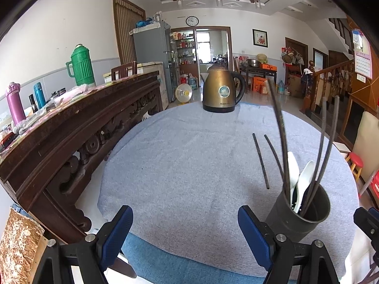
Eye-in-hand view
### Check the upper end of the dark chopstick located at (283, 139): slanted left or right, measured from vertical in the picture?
Left.

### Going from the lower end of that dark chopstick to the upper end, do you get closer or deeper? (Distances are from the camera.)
Closer.

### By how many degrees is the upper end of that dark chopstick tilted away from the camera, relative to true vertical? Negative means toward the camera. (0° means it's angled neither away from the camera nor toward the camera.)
14

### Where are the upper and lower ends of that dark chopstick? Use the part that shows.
(268, 78) and (286, 200)

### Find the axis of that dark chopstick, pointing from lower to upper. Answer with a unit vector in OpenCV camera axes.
(-0.26, -0.96, -0.07)

